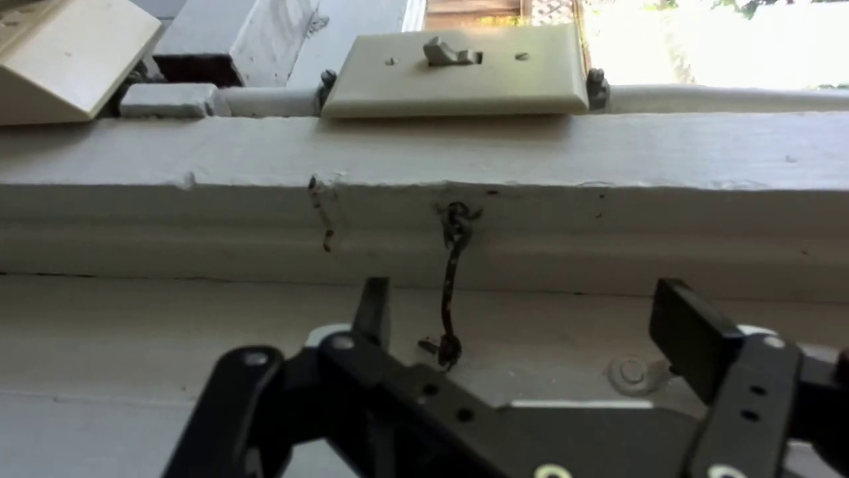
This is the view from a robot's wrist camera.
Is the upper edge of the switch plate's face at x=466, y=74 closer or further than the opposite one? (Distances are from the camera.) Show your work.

Normal (right, down, forward): (-0.13, -0.60, -0.79)
Result: further

